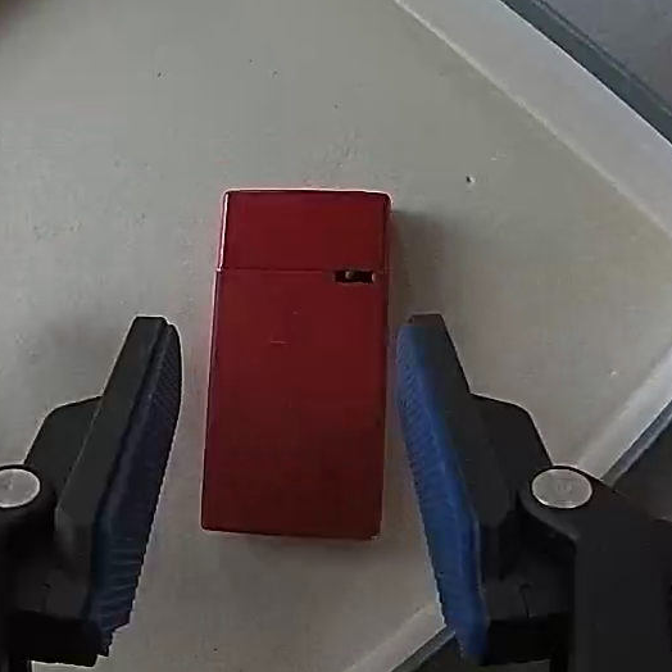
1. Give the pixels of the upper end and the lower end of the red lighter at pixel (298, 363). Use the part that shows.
(309, 189) and (287, 535)
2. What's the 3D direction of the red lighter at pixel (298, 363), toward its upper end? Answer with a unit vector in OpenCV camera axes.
[0.05, -0.99, 0.10]
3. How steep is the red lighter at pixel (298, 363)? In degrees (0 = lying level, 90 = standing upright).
1 deg
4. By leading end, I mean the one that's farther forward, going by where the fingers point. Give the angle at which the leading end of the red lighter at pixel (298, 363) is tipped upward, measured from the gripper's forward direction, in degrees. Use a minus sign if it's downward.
55
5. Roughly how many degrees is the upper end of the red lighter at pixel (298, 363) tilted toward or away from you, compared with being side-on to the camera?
4 deg away from me
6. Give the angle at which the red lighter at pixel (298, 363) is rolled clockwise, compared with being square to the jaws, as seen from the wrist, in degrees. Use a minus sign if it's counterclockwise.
4
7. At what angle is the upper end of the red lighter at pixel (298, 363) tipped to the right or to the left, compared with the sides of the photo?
4 deg to the right
